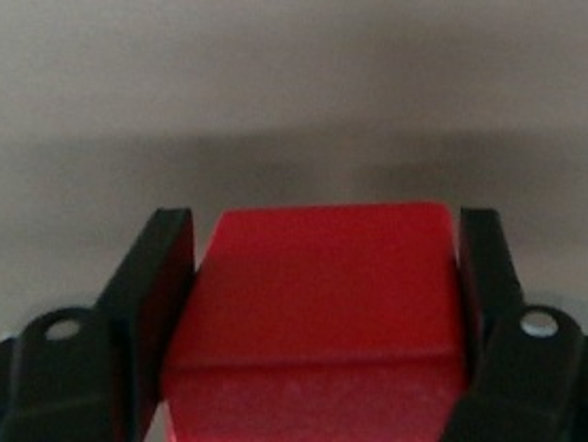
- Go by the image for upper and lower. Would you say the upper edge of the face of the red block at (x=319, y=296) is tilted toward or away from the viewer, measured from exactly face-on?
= away
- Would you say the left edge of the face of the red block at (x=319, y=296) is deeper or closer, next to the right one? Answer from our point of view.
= deeper
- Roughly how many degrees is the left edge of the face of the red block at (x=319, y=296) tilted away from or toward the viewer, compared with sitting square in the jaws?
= 3° away
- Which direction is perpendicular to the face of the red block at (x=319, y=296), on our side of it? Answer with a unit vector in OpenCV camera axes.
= [-0.10, -0.85, -0.51]
